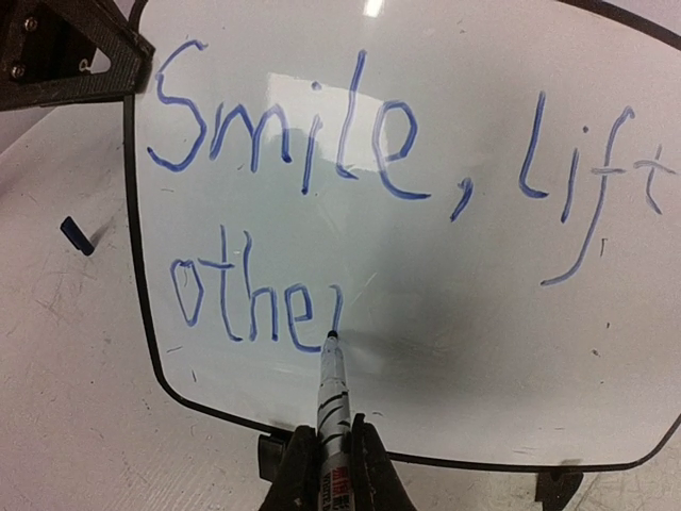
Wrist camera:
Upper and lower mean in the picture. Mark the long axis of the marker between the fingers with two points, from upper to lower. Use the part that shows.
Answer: [333, 330] and [336, 510]
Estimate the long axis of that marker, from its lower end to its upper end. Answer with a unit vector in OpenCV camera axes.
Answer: [-0.03, -0.28, 0.96]
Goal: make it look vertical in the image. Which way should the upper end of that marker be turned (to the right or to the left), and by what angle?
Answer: Turn it 1° right
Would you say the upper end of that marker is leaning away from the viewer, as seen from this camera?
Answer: Yes
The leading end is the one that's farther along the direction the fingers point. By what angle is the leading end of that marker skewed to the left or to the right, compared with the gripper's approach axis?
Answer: 0°
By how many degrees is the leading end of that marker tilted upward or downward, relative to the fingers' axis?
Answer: 10° down
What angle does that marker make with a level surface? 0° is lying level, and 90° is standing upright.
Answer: 38°
